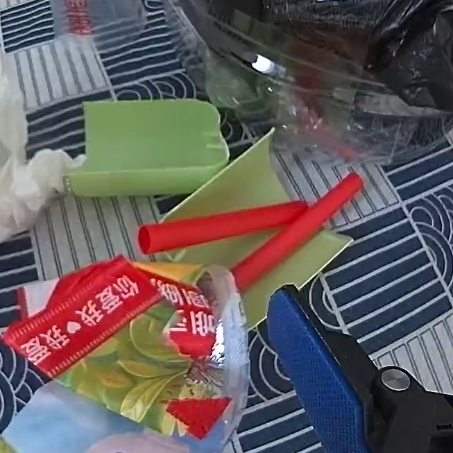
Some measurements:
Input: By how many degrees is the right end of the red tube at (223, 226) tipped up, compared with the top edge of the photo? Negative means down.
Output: 11
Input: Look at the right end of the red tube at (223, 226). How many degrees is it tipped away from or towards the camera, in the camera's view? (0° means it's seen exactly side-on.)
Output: 41 degrees away
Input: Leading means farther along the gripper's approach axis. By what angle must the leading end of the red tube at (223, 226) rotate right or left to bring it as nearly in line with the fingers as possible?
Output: turn it 65 degrees left
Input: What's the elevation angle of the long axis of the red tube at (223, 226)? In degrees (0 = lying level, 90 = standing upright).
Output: 26 degrees
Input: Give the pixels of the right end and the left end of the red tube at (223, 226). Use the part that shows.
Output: (307, 208) and (137, 241)
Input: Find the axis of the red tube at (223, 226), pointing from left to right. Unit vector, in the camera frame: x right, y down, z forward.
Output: (0.76, -0.15, 0.63)
